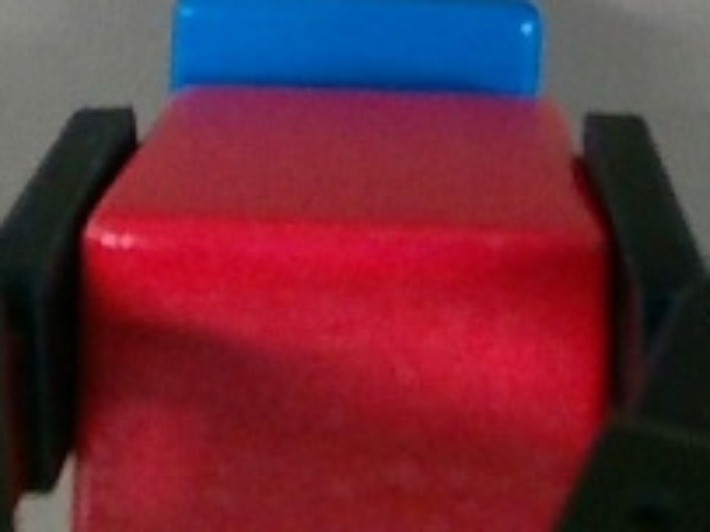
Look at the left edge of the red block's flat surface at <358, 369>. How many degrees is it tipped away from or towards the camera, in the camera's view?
Away by 3 degrees
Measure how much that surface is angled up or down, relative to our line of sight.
Down by 31 degrees
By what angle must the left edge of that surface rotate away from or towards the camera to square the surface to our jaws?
Turn it away from the camera by 1 degree
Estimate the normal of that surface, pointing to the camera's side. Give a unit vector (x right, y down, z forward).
[-0.04, 0.46, -0.88]
